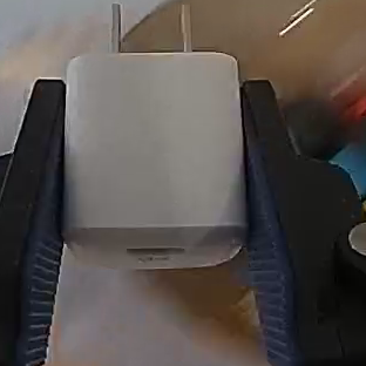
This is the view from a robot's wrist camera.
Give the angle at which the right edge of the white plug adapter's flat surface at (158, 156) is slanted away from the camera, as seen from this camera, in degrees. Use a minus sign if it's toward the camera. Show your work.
Normal (right, down, forward): [0.04, -0.22, -0.97]
Result: 1
